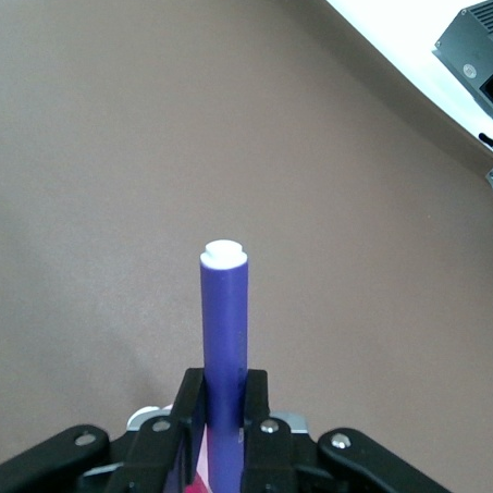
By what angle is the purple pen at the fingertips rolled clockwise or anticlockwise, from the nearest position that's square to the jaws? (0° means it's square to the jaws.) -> clockwise by 3°
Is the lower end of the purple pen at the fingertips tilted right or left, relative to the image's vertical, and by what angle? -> 0°
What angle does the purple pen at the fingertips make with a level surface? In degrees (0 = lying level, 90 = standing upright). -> 40°
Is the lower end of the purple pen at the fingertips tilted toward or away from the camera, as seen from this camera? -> away
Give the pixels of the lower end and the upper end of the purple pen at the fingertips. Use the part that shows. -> 224,492 and 225,239
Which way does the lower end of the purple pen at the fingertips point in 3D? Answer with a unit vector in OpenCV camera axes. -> (-0.02, 0.96, 0.30)
